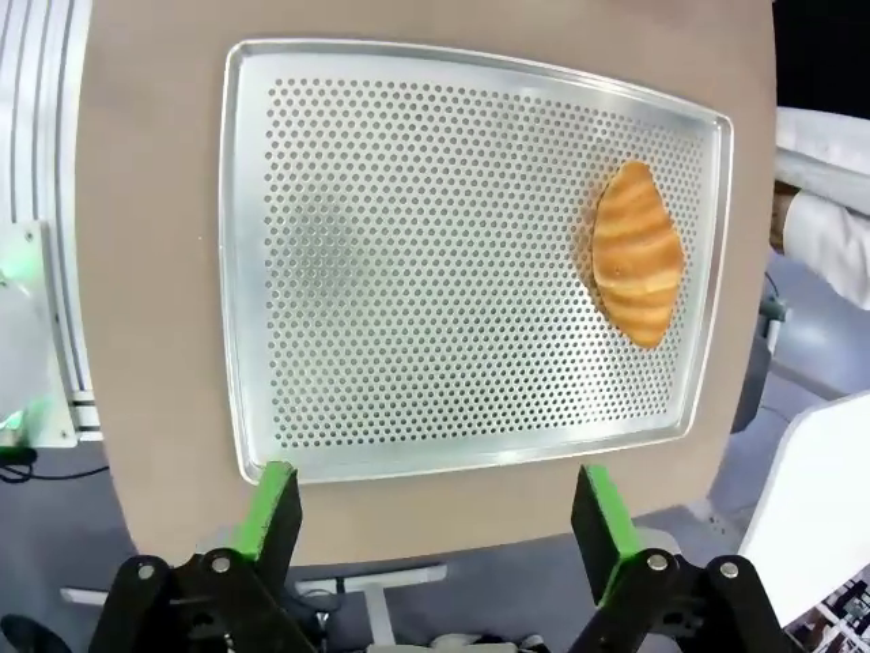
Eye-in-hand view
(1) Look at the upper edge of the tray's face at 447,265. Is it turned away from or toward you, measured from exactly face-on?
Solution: toward
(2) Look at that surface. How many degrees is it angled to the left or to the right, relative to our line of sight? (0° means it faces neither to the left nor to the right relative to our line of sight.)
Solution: 16° right
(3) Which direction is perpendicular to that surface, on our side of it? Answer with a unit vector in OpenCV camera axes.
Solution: (0.24, 0.27, -0.93)
